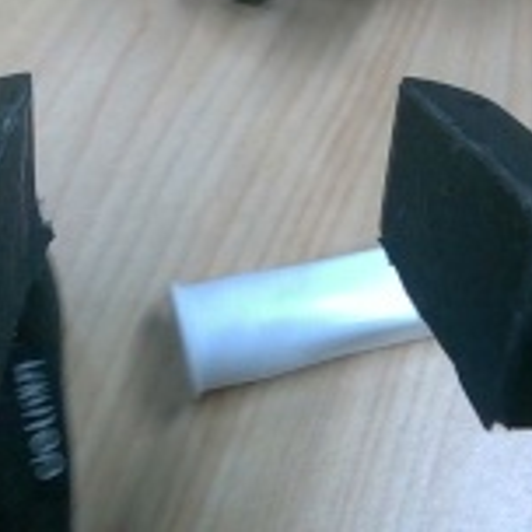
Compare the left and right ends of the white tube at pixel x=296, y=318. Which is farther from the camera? right
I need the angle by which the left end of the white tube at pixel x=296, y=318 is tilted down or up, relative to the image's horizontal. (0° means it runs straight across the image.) 14 degrees down
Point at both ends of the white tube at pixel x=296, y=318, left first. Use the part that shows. x=181, y=346 and x=415, y=288
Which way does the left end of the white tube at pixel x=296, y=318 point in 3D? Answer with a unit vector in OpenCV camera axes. x=-0.94, y=0.23, z=-0.25
